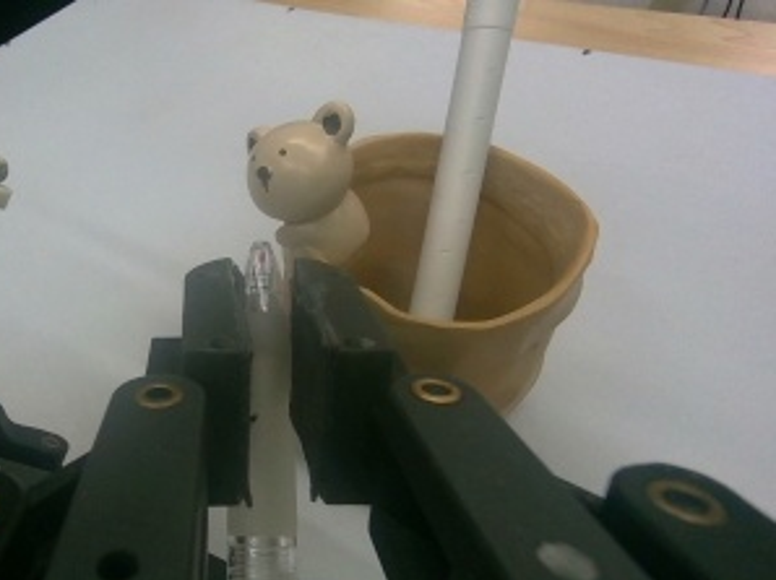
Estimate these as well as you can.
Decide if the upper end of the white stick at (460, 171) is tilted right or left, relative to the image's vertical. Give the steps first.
Ends: upper (495, 1); lower (430, 318)
Result: Right.
